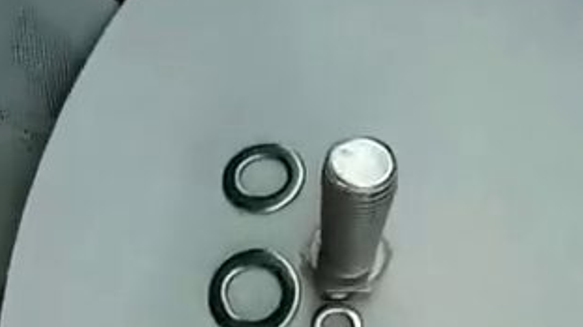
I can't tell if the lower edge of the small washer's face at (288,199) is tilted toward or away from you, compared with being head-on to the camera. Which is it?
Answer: Toward
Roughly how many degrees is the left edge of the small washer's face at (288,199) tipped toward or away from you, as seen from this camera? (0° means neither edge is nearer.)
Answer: Away by 4 degrees
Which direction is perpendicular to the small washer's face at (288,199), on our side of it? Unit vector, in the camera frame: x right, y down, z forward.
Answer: [-0.05, -0.58, -0.81]
